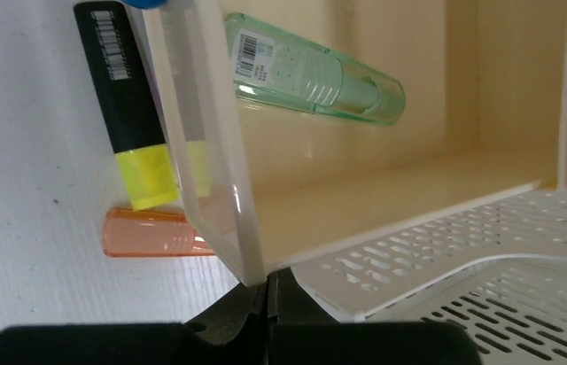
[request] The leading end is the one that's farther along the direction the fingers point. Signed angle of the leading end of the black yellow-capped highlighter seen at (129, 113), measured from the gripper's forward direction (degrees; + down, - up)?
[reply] -53
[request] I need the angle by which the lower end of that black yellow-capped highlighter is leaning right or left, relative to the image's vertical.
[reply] Right by 17°.
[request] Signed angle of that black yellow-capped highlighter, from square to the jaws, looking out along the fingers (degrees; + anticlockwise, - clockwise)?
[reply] 14
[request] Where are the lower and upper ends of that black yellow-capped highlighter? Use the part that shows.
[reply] (156, 205) and (95, 1)
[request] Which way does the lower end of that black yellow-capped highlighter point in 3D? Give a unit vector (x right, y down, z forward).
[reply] x=0.21, y=0.97, z=0.13
